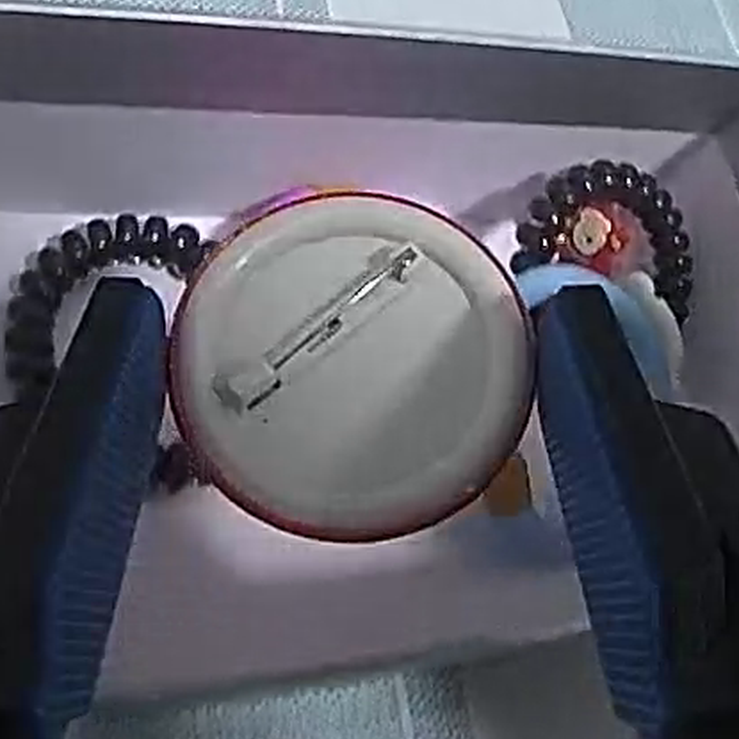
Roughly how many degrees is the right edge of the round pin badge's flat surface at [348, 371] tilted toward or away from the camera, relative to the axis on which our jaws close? 7 degrees toward the camera
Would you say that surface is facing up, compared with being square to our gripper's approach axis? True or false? true
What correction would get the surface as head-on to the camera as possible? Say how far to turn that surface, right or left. turn it 6 degrees right
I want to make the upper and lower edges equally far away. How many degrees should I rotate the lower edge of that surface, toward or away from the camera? turn it 12 degrees away from the camera
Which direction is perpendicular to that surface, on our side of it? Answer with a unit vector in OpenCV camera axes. (-0.08, -0.20, -0.98)
